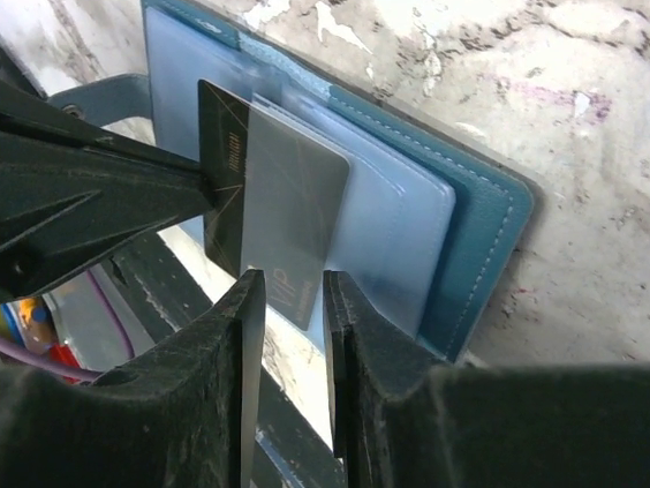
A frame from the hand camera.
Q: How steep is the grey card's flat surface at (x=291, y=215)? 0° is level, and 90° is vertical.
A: 9°
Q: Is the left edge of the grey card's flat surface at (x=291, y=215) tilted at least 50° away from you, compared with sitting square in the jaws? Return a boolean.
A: False
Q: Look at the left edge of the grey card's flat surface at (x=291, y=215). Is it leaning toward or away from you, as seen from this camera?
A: Away from me
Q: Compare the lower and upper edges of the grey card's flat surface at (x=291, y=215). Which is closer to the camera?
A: The upper edge
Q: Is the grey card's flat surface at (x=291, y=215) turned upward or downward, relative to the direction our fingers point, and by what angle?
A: Upward by 14°
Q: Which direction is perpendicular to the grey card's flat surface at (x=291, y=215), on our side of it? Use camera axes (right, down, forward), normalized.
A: [-0.61, 0.50, -0.61]
